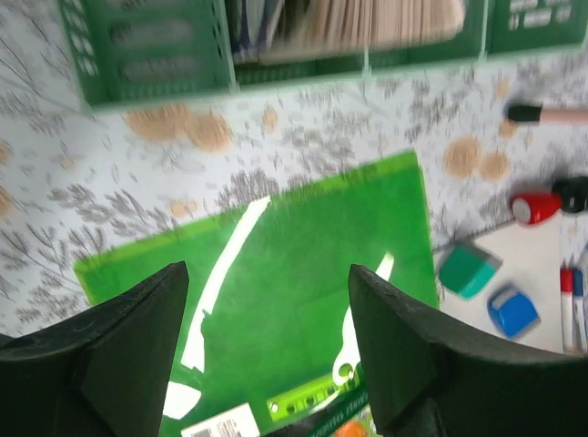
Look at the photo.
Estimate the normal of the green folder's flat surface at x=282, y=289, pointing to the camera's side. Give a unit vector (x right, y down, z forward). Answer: (0.27, 0.28, -0.92)
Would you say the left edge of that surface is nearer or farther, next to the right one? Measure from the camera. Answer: Nearer
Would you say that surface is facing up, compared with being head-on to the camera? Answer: No
